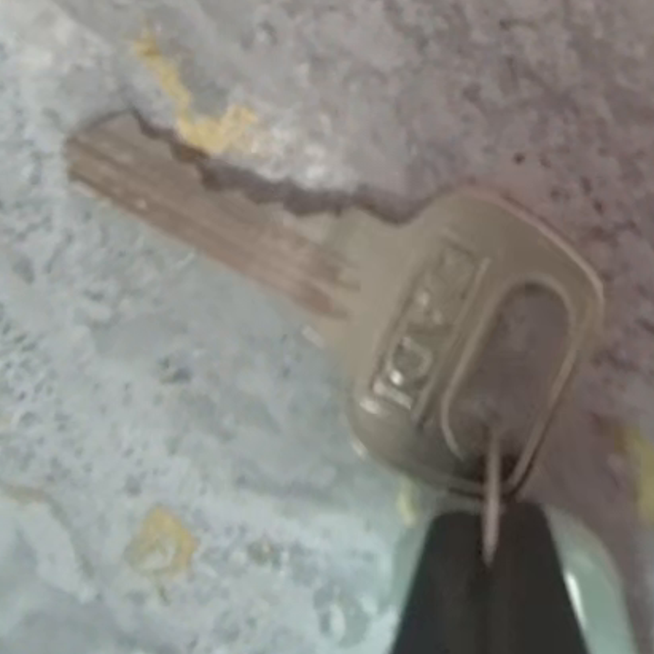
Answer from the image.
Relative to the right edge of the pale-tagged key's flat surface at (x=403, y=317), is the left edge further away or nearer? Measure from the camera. Further away
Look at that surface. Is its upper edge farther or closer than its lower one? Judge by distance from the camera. Closer
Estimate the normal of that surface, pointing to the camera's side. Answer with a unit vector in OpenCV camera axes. [-0.25, 0.50, -0.83]
